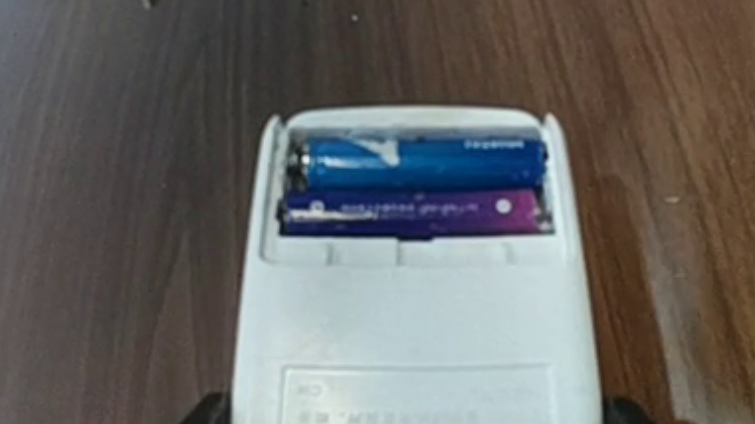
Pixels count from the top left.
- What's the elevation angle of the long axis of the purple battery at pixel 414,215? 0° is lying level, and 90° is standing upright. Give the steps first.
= Ends: left 282,213; right 545,213
Axis, right to left (right, down, forward): x=-1.00, y=0.00, z=0.03
Up: x=-0.59, y=-0.34, z=-0.73
Result: 35°.
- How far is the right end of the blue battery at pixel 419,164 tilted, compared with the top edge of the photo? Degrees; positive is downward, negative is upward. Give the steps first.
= Ends: right 545,164; left 292,161
Result: 1
